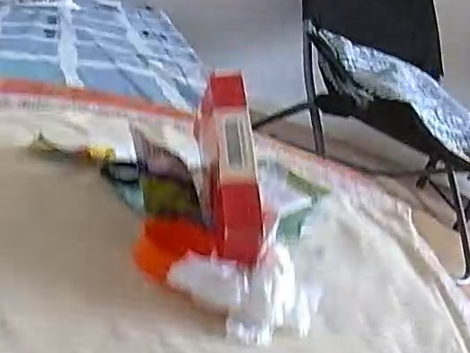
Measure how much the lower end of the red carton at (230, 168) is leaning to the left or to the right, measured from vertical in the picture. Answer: right by 6°
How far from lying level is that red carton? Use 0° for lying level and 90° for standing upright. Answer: 27°
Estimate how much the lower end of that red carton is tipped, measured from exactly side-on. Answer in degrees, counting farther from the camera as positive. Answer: -37
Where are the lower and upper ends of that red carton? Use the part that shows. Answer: (238, 266) and (219, 72)
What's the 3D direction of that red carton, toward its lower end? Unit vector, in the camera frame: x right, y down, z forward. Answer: (0.06, 0.82, -0.57)
